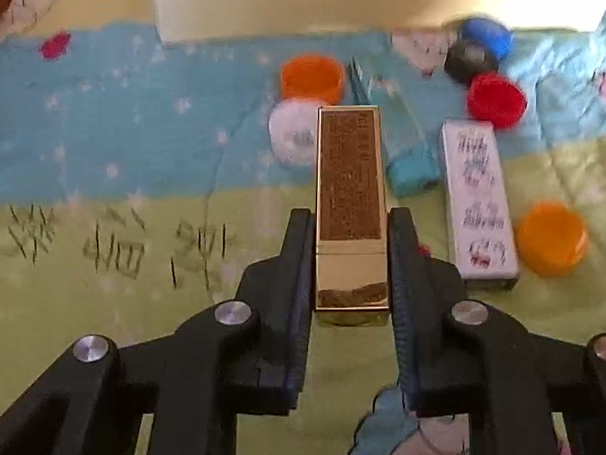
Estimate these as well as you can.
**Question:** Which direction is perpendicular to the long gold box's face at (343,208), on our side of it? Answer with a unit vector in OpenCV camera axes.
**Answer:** [-0.06, -0.41, -0.91]

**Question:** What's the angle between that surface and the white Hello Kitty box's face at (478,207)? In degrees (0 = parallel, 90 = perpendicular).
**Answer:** 6°

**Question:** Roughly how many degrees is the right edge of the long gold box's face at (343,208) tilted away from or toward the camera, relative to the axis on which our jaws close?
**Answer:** 1° away from the camera

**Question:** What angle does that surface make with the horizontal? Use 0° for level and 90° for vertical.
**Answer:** 7°

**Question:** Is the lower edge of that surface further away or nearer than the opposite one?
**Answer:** nearer

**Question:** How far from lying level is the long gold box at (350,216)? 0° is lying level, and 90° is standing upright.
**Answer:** 4°

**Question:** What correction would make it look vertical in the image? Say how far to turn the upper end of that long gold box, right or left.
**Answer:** 0°

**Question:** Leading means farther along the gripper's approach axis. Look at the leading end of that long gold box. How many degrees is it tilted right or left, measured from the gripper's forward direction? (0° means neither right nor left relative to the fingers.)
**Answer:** 0°

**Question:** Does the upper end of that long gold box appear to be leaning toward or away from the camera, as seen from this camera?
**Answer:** away from the camera

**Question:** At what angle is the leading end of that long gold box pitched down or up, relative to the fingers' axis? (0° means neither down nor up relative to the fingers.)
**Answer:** 35° up

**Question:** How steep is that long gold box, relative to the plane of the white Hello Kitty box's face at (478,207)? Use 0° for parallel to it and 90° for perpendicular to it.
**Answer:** 5°

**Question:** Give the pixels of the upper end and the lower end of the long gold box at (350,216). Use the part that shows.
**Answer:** (349,106) and (350,326)

